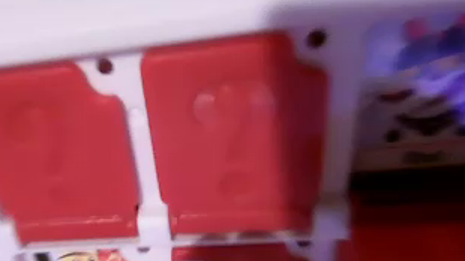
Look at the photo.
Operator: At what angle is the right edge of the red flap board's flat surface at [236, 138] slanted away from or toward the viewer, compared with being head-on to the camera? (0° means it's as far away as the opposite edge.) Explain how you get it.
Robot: Normal (right, down, forward): (0.04, 0.49, -0.87)
Result: away from the viewer by 3 degrees
